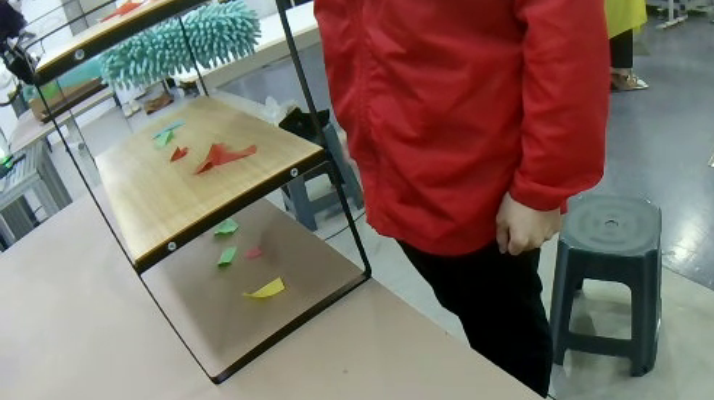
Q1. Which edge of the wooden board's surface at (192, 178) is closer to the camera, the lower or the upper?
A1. lower

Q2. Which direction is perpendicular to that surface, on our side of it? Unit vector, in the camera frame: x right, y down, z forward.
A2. (-0.27, -0.82, -0.50)

